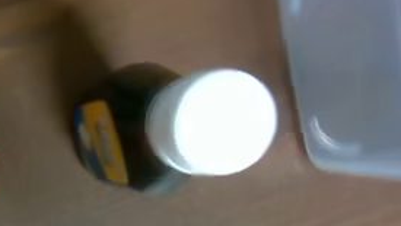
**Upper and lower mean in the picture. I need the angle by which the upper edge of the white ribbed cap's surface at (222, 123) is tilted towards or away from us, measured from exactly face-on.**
1° away from us

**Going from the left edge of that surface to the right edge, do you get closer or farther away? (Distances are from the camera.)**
farther away

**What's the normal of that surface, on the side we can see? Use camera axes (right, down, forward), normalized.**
(0.42, -0.04, -0.91)

